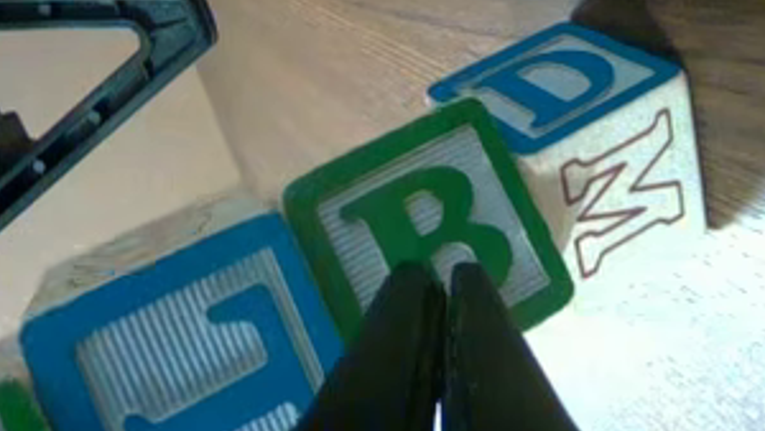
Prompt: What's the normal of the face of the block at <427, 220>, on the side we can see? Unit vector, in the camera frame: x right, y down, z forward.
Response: (0.22, -0.06, -0.97)

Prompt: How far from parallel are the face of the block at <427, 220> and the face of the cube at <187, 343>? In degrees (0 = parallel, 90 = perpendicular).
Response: 4 deg

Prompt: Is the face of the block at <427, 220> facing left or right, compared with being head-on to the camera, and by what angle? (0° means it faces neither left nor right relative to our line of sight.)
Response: Right by 16 deg

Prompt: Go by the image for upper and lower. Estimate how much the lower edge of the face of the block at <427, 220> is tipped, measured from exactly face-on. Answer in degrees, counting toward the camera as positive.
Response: 3

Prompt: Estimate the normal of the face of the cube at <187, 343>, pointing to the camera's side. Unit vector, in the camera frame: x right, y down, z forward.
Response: (0.15, -0.05, -0.99)

